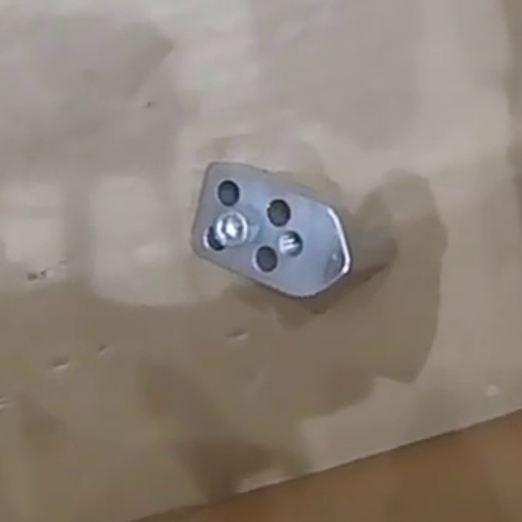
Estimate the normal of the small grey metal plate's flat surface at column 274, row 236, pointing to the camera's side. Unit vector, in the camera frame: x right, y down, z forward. x=-0.34, y=0.20, z=-0.92
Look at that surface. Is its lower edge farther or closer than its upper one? farther
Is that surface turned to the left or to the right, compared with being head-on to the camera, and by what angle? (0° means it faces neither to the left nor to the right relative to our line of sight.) 19 deg to the left
